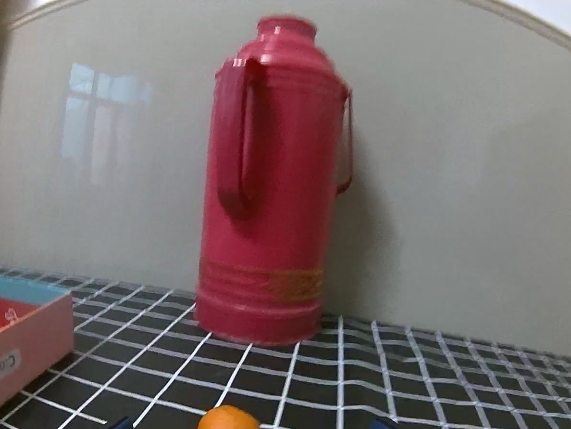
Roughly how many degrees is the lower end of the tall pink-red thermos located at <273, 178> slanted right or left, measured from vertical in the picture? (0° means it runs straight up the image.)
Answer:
Left by 7°.
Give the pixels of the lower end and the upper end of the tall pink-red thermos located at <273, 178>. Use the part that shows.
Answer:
<252, 344> and <292, 16>
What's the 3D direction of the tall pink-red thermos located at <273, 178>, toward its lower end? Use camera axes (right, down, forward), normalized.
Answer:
(-0.13, 0.98, 0.11)
